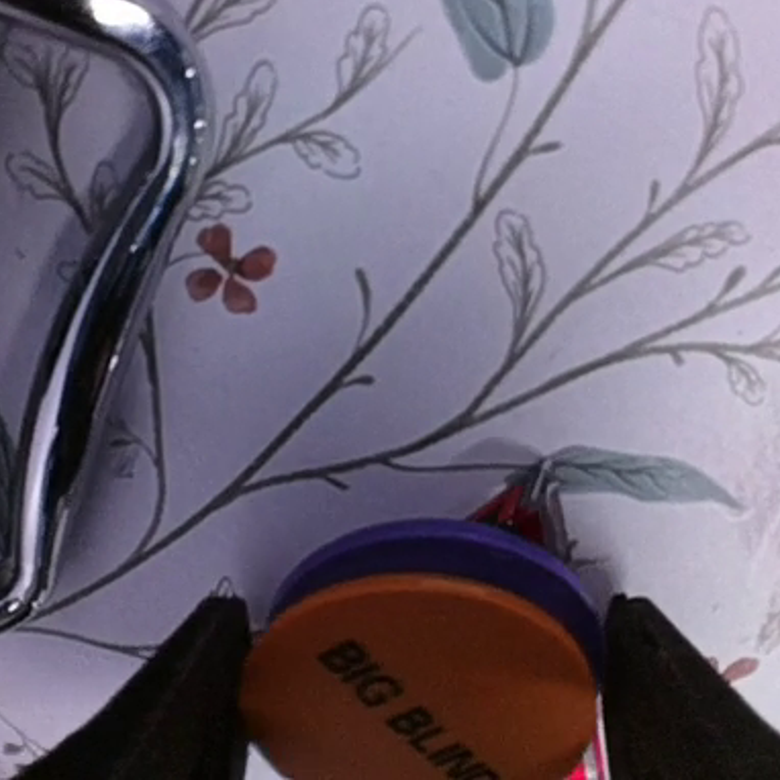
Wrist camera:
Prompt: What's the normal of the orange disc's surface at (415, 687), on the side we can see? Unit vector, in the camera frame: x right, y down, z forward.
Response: [-0.11, 0.33, -0.94]

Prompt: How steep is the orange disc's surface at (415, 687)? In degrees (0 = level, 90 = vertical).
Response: 1 degree

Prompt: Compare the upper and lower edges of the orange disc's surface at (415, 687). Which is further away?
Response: lower

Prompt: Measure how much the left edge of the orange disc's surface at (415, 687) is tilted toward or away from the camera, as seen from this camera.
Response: away by 6 degrees

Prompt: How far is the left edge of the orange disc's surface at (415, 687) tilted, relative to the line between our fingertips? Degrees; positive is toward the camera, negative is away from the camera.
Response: -3

